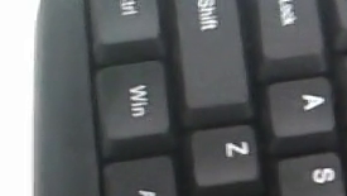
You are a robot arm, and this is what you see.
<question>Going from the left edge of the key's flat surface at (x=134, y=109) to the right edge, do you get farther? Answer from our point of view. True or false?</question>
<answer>False</answer>
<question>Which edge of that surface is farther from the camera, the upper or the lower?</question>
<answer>Upper</answer>
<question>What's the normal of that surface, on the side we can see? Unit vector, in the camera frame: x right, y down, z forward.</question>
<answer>x=-0.35, y=-0.39, z=-0.85</answer>
